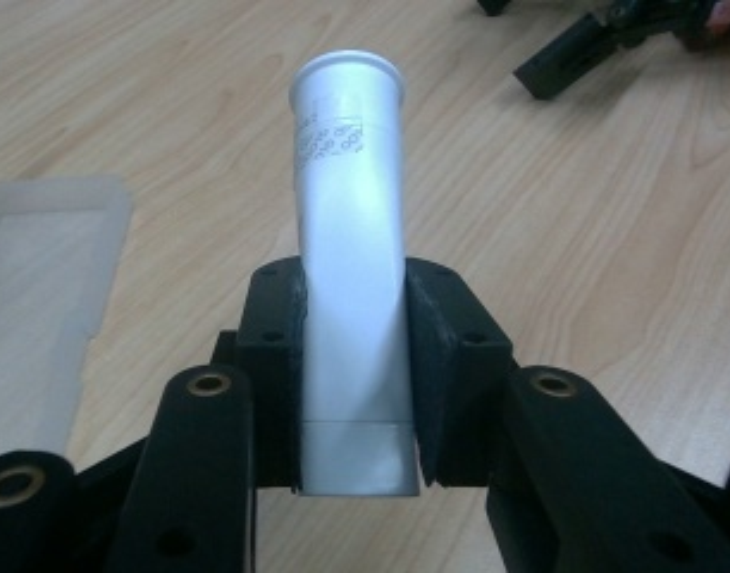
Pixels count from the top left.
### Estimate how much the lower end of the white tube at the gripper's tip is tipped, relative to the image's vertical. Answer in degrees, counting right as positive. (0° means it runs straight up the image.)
1

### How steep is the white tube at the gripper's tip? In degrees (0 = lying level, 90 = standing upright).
18°

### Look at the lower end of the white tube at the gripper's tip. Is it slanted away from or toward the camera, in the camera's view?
toward

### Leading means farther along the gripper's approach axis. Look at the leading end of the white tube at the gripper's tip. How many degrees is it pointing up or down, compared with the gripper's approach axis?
up by 56°

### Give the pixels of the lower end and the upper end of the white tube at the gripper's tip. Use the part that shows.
[357, 497] and [351, 50]

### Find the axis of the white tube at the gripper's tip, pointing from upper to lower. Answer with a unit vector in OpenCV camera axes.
[0.02, 0.96, -0.27]

